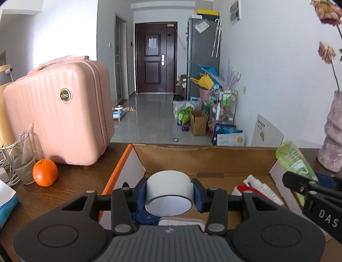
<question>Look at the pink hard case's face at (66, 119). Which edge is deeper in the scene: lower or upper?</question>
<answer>the lower edge</answer>
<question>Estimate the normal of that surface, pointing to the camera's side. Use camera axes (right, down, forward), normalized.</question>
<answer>[0.03, 0.44, -0.90]</answer>
